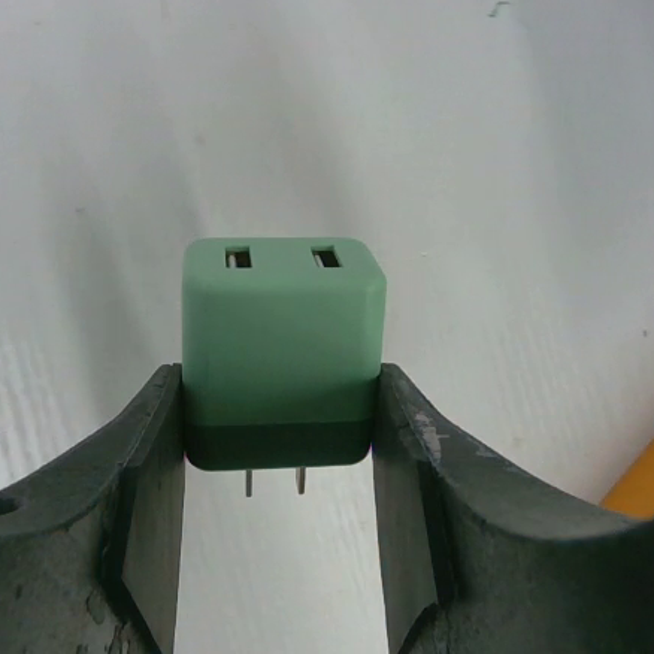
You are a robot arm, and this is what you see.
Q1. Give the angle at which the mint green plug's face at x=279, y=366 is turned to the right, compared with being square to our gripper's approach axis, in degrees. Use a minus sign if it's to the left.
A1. 6

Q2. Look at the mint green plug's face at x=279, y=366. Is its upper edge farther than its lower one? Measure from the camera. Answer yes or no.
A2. No.

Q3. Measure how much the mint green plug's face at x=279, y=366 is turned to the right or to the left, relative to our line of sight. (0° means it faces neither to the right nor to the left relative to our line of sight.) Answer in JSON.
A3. {"direction": "right", "degrees": 4}

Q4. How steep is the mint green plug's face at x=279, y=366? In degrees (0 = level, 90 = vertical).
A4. 22 deg.

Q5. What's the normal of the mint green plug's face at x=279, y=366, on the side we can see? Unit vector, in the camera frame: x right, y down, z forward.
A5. (0.14, 0.36, -0.92)

